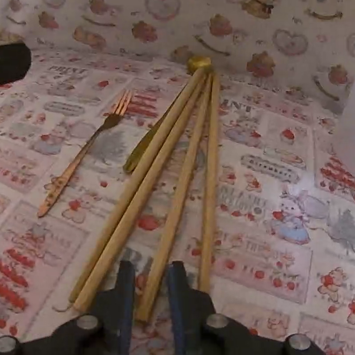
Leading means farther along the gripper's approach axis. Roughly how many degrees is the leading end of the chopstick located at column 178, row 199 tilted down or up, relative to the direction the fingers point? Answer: Up by 39 deg.
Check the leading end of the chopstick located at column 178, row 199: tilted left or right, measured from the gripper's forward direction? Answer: Right.
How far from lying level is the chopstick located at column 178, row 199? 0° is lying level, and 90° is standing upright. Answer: 0 deg.
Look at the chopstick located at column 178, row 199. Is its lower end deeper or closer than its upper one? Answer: Closer.
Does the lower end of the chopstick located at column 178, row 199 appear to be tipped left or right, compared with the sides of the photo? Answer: Left.
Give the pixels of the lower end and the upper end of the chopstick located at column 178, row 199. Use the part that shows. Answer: column 141, row 321 and column 211, row 76
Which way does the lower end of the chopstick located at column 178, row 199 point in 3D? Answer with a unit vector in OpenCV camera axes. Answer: x=-0.22, y=0.72, z=-0.66
